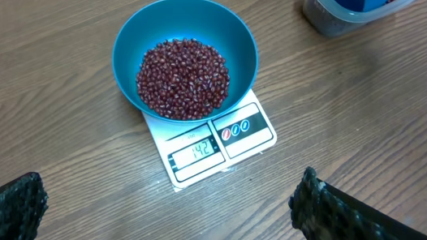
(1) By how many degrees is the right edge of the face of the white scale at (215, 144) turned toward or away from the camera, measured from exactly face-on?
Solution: away by 10°
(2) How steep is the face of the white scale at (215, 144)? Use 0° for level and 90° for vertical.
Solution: 6°
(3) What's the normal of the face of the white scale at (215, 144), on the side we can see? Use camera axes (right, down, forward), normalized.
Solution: [0.16, -0.21, -0.96]
